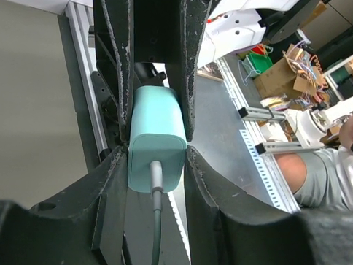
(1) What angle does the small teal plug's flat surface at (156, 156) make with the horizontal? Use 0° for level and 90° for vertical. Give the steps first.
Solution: Normal (right, down, forward): [0.10, 0.53, -0.84]
Up: [0.63, -0.47, -0.62]
Result: 70°
